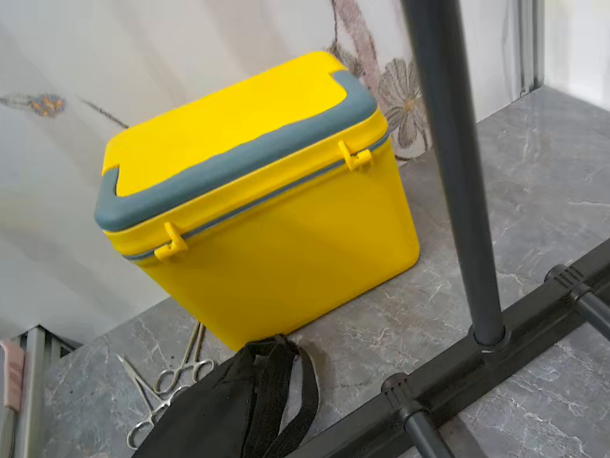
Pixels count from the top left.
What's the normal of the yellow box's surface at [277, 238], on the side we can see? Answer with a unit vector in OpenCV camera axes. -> [0.21, 0.48, -0.85]
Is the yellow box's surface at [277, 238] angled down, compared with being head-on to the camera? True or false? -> true
